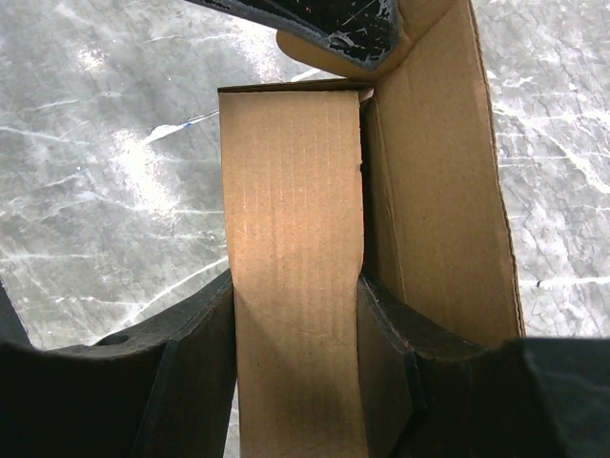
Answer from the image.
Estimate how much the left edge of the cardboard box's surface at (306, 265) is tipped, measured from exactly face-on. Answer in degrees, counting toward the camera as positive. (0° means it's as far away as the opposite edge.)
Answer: 4
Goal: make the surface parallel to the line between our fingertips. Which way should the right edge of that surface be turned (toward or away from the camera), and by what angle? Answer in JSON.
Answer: {"turn": "toward", "degrees": 5}
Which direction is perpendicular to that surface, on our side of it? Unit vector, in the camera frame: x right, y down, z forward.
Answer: x=0.06, y=0.00, z=-1.00
